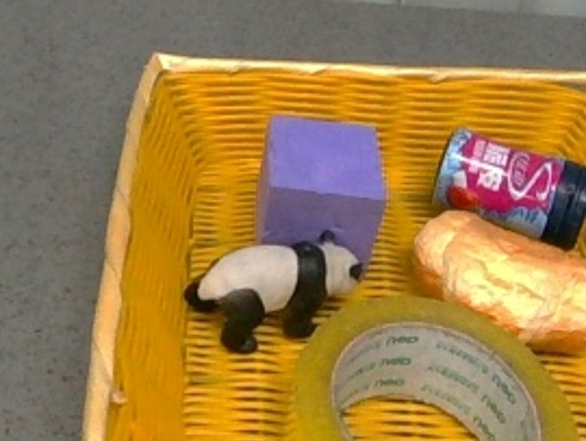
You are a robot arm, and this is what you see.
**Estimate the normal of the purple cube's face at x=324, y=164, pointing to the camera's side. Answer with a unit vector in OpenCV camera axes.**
(0.16, -0.69, -0.70)

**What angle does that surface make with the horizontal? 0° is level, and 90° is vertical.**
4 degrees

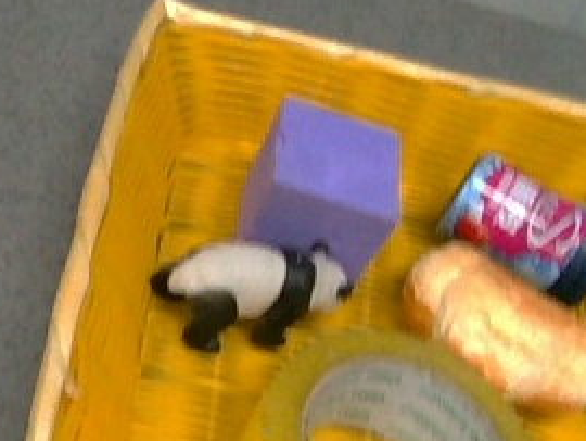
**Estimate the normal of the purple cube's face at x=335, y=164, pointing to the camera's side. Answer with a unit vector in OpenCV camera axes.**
(0.36, -0.61, -0.70)

